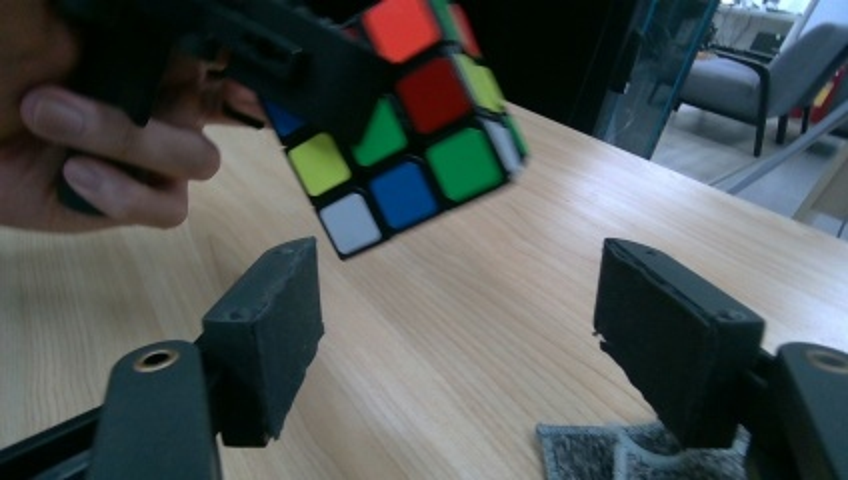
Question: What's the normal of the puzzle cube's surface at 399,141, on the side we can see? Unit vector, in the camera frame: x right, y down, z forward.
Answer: (-0.27, 0.27, -0.92)

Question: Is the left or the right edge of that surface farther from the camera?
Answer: the left edge

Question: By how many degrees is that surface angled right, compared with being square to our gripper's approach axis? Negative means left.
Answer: -16

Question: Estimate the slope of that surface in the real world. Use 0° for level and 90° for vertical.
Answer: 76°

